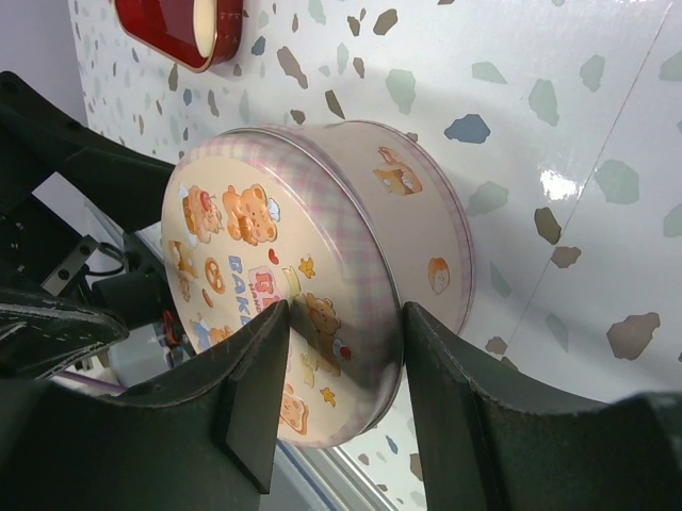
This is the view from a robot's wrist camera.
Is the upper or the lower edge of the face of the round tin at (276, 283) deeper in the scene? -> the lower edge
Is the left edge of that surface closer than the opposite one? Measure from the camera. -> nope
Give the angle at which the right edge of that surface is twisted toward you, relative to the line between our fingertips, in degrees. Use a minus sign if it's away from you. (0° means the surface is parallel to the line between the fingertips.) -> 39
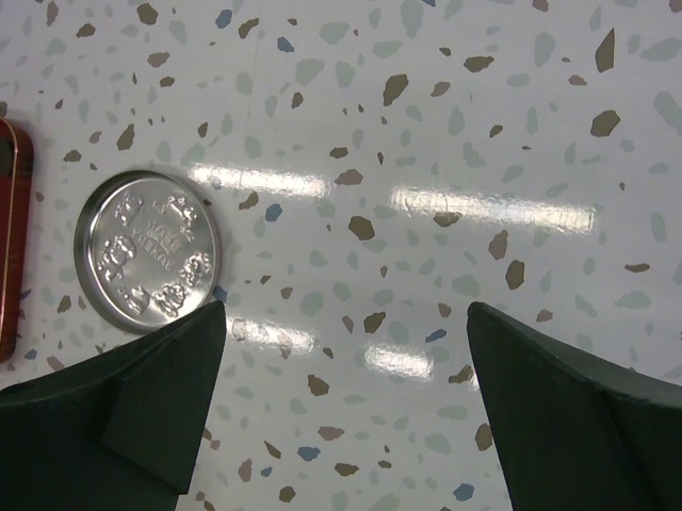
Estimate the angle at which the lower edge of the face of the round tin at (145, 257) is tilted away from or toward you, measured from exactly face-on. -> away from me by 4°
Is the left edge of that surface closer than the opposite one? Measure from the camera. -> nope
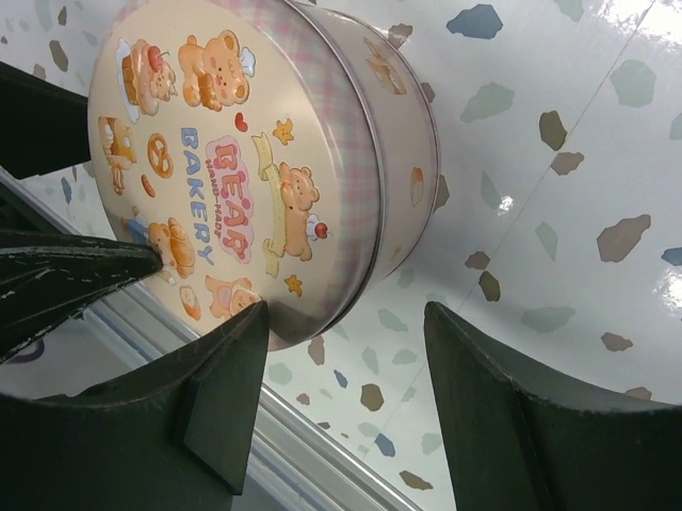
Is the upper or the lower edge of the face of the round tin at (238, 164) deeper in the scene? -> the lower edge
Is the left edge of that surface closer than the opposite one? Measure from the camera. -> nope
